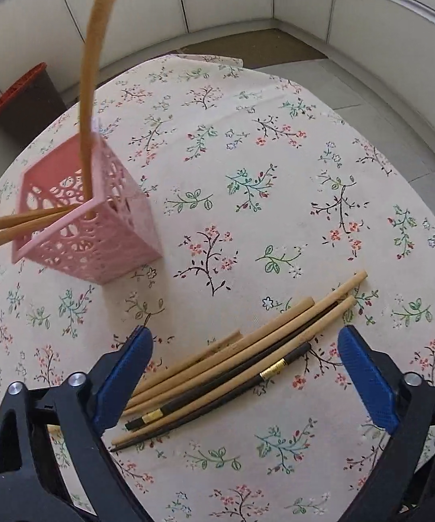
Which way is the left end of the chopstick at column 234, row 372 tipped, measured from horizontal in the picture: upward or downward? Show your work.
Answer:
Ends: left column 125, row 427; right column 336, row 303
Result: down
